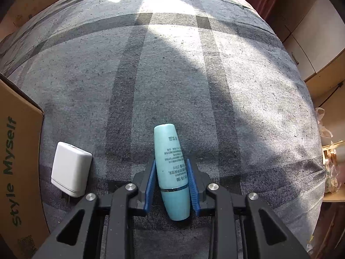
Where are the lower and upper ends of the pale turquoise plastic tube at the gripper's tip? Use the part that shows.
(180, 220) and (164, 124)
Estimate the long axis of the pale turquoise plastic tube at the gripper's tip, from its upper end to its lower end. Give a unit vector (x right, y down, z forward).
[0.16, 0.97, -0.18]
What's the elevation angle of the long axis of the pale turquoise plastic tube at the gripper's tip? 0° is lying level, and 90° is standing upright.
3 deg
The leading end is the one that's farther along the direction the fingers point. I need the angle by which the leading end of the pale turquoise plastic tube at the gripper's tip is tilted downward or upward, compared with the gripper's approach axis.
upward by 63 deg
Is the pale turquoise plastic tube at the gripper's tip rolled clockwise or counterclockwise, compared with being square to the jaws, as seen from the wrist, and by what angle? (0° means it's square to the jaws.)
counterclockwise by 10 deg
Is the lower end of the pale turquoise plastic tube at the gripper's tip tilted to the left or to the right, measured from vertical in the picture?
to the right
